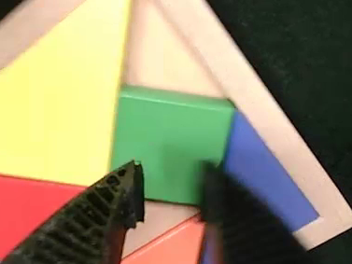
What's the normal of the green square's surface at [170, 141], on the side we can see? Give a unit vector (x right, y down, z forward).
[-0.06, 0.41, -0.91]
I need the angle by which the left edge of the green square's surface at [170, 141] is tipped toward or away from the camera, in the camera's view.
5 deg away from the camera.
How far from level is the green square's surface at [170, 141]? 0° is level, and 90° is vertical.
2 deg.
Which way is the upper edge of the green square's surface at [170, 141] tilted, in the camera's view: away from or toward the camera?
Toward the camera.
